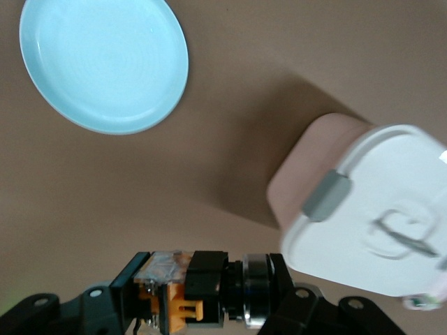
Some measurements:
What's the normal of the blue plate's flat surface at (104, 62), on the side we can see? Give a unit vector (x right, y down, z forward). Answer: x=0.20, y=0.46, z=-0.86
